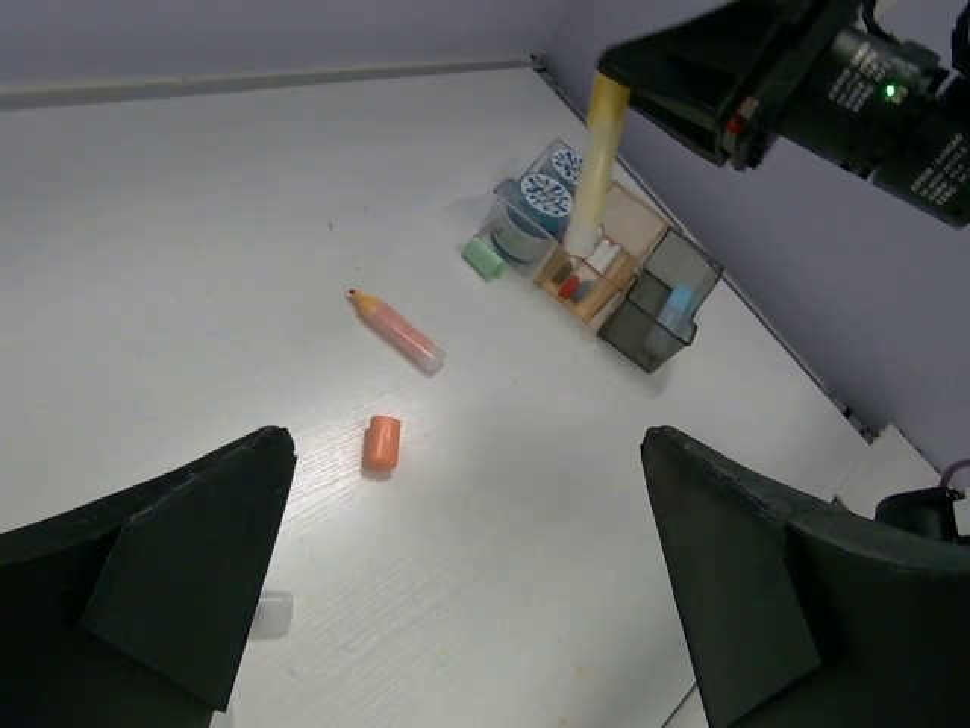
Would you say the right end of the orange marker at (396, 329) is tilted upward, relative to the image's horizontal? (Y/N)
N

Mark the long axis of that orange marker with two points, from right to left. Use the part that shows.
(440, 366) and (350, 291)

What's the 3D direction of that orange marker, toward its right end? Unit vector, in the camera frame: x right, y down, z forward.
x=0.77, y=0.63, z=-0.06

